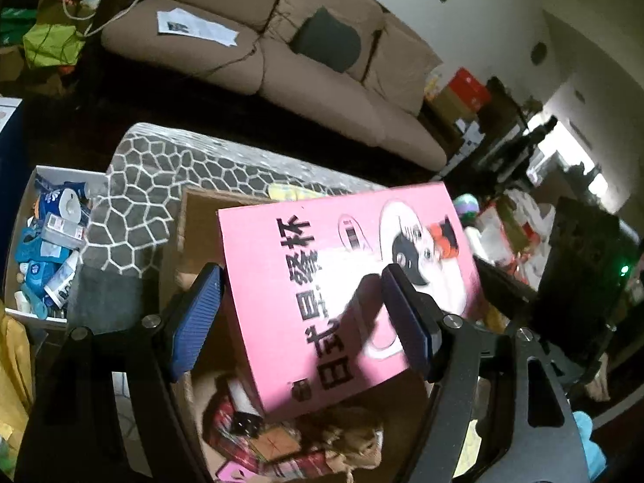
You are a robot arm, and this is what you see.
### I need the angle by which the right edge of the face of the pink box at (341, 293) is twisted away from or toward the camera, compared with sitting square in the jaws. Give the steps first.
Normal (right, down, forward): x=0.44, y=-0.24, z=-0.86
Line between the fingertips: x=1.00, y=0.00, z=0.09
Result: Away by 21 deg

